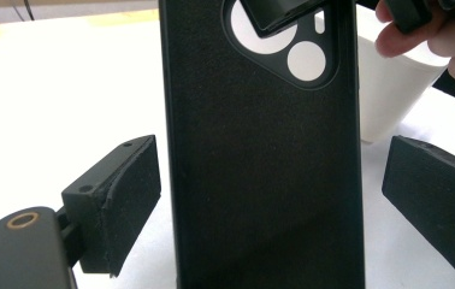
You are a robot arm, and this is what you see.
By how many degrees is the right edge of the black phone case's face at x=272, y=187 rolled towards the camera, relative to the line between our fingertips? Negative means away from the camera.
-2
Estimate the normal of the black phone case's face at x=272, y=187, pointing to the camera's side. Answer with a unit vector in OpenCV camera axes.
(-0.02, -0.29, -0.96)
